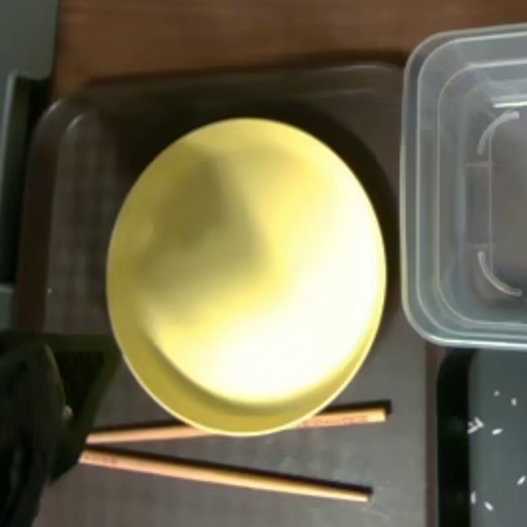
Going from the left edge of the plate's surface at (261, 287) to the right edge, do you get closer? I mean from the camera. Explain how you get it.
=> Normal (right, down, forward): x=-0.46, y=0.00, z=-0.89
Result: Yes.
